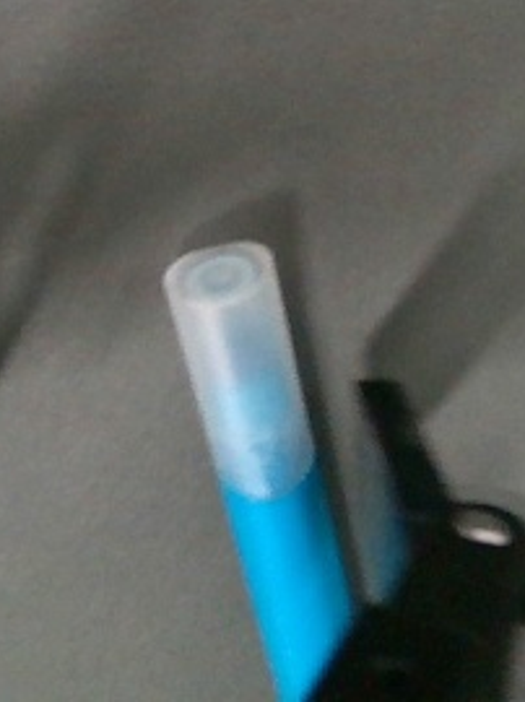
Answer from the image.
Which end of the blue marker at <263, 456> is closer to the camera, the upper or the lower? upper
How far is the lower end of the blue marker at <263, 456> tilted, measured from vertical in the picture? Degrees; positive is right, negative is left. 15
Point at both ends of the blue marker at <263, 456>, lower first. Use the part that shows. <326, 693> and <208, 250>
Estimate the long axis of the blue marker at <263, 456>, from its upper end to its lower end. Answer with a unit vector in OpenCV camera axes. x=0.20, y=0.80, z=0.57
